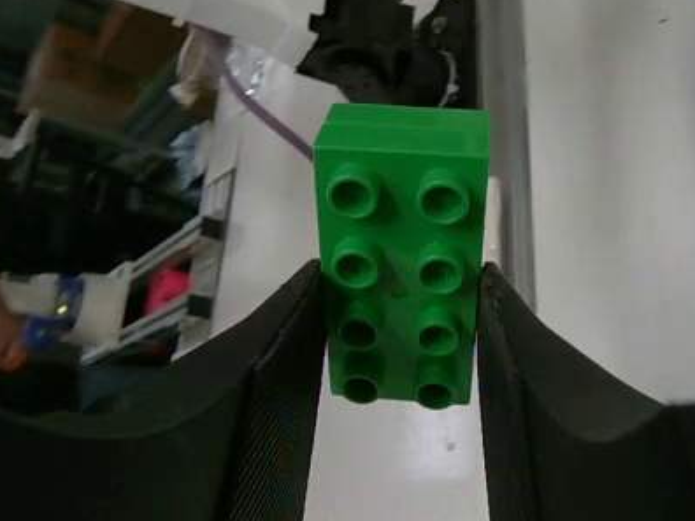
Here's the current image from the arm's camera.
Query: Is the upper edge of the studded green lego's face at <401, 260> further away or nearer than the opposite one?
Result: Nearer
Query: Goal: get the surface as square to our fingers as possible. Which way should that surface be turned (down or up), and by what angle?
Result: Turn it 21° down
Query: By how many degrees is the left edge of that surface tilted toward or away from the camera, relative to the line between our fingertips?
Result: 2° away
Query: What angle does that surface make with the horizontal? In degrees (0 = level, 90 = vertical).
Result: 67°
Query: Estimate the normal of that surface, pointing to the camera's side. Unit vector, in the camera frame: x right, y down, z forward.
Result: [-0.14, 0.58, -0.81]
